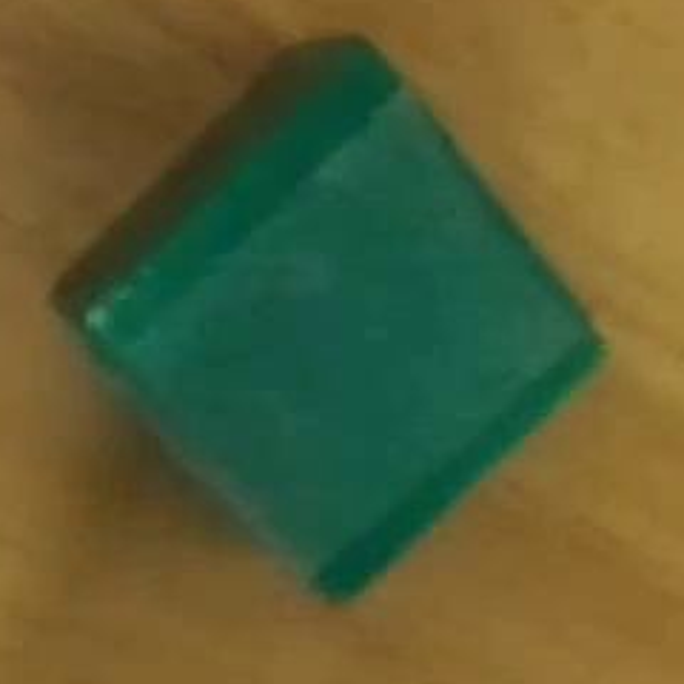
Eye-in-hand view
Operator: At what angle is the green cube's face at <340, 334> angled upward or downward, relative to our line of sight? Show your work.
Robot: Normal (right, down, forward): [0.24, 0.12, -0.96]
Result: 7 deg downward
